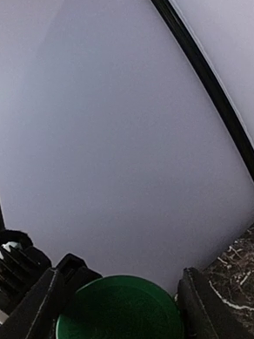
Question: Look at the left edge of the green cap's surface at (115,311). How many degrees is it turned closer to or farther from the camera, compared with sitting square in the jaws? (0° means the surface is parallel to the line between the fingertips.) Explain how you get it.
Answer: Normal (right, down, forward): (-0.07, -0.49, -0.87)
Line between the fingertips: (1.00, -0.01, 0.01)
Result: farther by 4 deg

